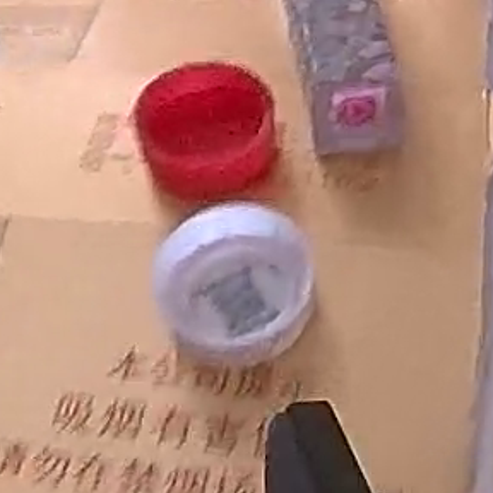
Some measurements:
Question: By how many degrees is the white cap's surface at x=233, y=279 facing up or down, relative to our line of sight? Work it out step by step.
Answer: Normal (right, down, forward): [-0.18, -0.38, -0.91]
Result: up by 21 degrees

